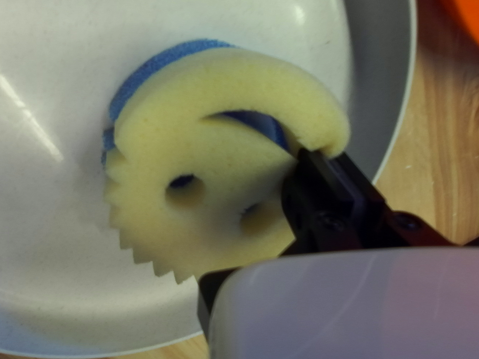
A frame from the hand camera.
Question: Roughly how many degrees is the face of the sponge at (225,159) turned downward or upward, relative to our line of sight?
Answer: down by 28°

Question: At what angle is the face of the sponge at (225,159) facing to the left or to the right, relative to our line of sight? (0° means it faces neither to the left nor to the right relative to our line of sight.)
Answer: right by 13°

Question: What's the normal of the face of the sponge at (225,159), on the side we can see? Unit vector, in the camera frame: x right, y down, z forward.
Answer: x=0.23, y=0.51, z=-0.83

